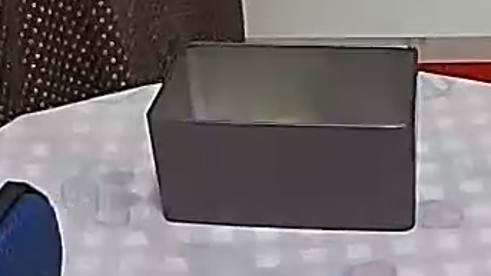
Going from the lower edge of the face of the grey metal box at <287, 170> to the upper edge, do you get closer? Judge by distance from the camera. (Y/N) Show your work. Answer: Normal (right, down, forward): [-0.18, 0.53, -0.83]
Result: Y
